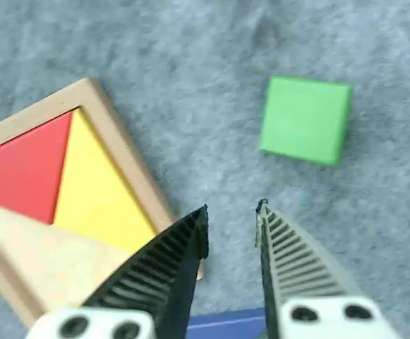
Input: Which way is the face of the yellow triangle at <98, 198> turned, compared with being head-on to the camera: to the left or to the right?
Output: Left.
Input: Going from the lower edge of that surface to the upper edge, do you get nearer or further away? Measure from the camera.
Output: Nearer.
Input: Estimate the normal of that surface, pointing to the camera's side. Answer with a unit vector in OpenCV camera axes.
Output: [-0.13, 0.28, -0.95]
